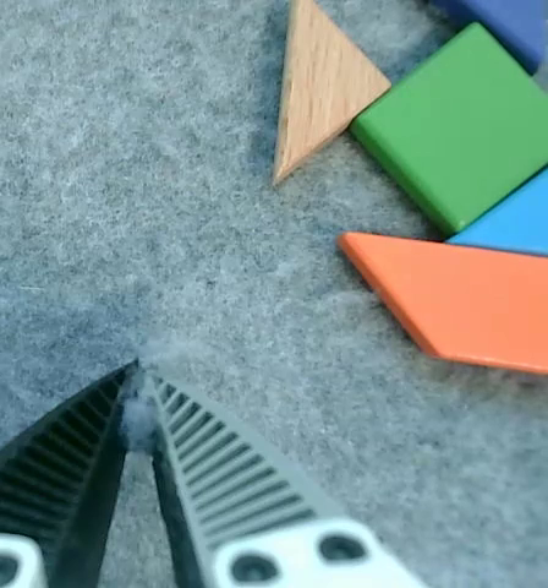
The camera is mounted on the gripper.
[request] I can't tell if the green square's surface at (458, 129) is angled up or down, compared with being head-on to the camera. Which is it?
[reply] Up
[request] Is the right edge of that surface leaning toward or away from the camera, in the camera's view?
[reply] Away from the camera
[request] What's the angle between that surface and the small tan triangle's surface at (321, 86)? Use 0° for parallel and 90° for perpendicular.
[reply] 2 degrees
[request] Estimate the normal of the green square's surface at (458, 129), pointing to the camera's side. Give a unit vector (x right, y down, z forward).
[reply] x=0.08, y=-0.09, z=-0.99
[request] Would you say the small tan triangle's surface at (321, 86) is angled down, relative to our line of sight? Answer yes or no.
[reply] No
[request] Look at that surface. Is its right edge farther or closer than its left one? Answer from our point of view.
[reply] Farther
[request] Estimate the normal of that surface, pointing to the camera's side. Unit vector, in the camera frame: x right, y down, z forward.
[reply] x=0.11, y=-0.11, z=-0.99
